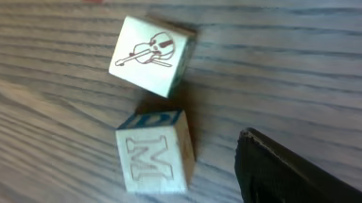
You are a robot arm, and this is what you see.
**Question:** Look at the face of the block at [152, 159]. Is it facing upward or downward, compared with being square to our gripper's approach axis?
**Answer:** up

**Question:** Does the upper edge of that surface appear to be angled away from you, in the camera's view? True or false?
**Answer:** false

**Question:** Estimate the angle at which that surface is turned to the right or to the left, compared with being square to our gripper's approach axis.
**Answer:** left by 24°

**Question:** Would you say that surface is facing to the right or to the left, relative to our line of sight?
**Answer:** left

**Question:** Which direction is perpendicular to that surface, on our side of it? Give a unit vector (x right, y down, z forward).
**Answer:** x=-0.16, y=0.21, z=-0.96

